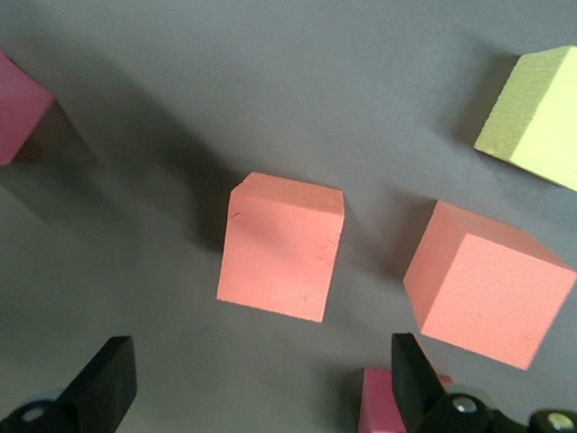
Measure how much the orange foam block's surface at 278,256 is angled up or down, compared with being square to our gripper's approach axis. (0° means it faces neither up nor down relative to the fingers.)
6 deg down

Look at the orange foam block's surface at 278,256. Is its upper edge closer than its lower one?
Yes

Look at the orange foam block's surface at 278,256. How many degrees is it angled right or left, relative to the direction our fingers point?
5 deg left

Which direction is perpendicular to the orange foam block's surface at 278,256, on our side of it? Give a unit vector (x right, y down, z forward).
[-0.08, 0.30, -0.95]

